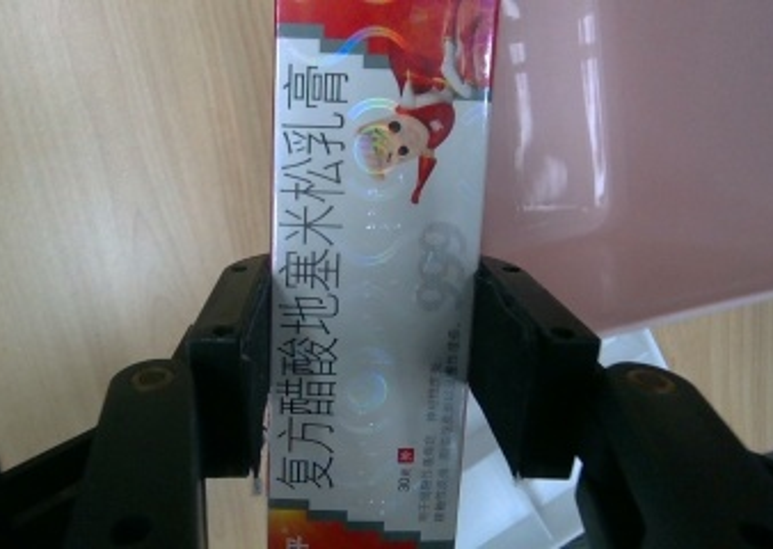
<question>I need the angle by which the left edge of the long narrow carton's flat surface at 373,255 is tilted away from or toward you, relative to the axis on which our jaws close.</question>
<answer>1° away</answer>
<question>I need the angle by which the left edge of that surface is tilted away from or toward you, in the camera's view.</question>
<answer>5° toward</answer>
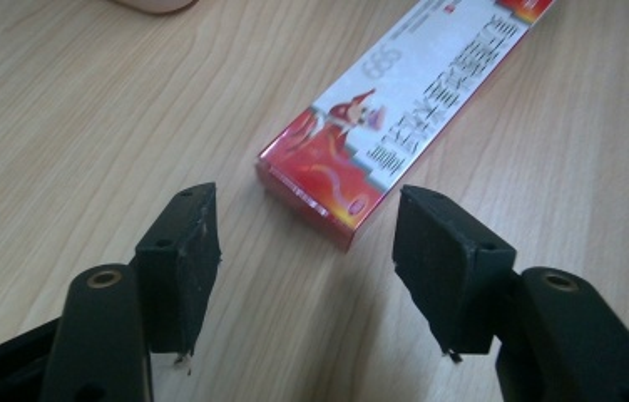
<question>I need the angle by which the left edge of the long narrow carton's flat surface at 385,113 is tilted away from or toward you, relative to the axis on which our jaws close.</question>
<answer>3° away</answer>
